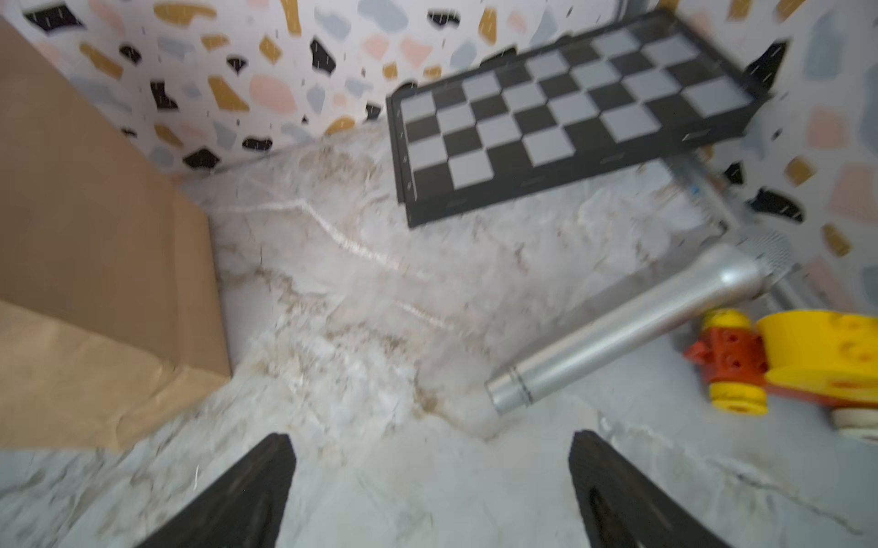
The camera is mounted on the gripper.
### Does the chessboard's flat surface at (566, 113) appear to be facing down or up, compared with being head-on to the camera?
up

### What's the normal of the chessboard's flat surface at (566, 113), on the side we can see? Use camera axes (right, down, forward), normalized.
[-0.19, -0.47, -0.86]

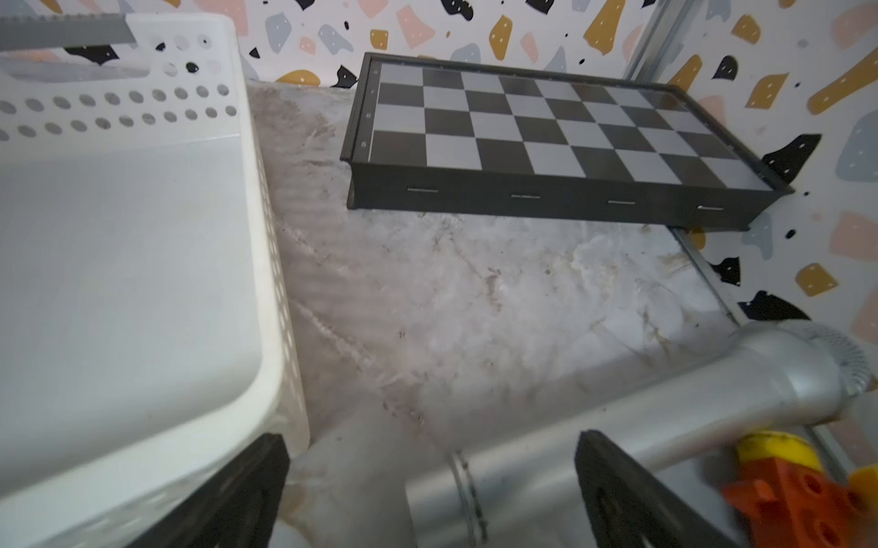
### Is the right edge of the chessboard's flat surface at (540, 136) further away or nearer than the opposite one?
further away

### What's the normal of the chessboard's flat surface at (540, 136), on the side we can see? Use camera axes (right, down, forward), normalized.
[0.12, -0.61, -0.78]

